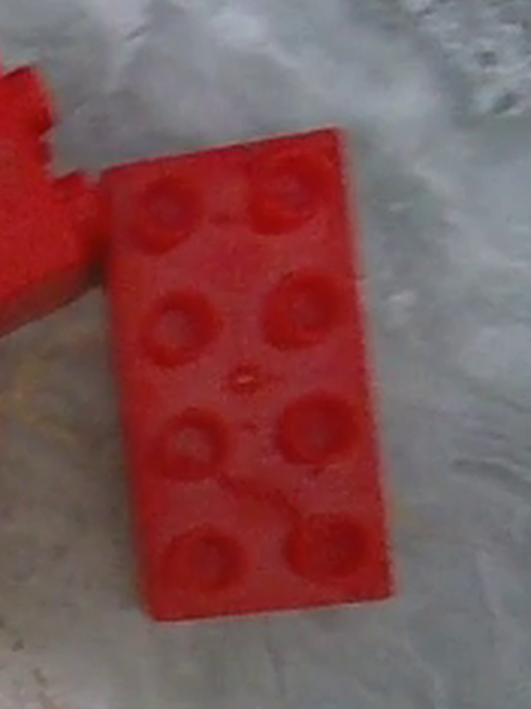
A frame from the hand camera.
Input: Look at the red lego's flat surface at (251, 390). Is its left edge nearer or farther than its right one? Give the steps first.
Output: Normal (right, down, forward): (0.23, -0.13, -0.97)
Result: nearer
